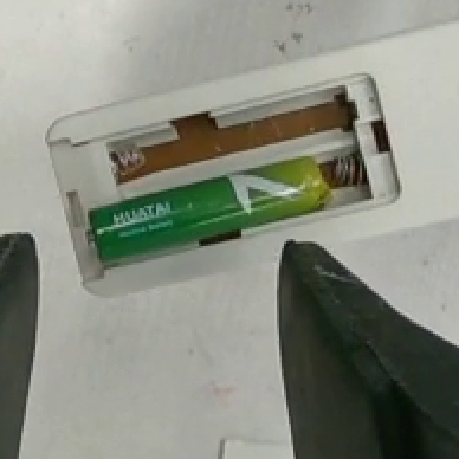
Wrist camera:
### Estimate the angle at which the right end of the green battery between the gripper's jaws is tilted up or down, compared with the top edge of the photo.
14 degrees up.

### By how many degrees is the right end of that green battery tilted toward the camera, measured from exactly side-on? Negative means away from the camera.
2

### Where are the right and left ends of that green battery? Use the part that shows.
x=328, y=179 and x=94, y=239

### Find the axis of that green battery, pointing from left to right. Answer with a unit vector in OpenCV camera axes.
(0.97, -0.25, -0.03)

